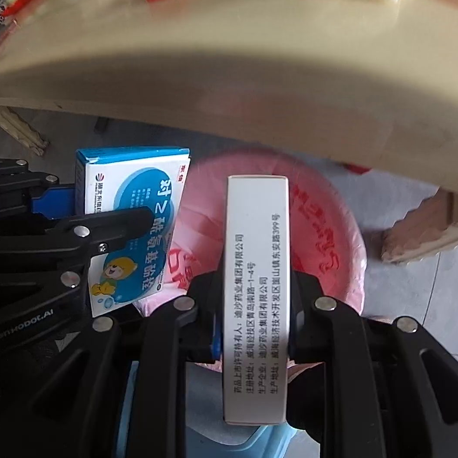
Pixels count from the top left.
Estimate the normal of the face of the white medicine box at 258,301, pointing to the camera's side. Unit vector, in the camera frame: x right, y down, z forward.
[-0.13, -0.16, -0.98]

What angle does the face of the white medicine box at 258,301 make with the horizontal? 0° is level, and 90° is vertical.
7°

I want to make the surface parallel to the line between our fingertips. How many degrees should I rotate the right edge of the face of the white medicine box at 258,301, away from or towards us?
Turn it 2° away from us

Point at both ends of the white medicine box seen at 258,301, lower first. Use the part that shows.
257,424 and 257,174

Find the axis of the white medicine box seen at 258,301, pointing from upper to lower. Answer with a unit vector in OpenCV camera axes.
[-0.02, 0.99, -0.16]

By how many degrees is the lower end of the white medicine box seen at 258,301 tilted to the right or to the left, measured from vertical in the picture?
0°

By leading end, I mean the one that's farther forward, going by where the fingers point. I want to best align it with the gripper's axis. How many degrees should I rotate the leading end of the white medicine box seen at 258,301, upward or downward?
Turn it 57° downward

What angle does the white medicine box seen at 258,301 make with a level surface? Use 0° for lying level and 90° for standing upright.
4°

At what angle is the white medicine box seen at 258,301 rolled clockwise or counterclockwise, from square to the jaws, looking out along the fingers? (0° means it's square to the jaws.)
0°

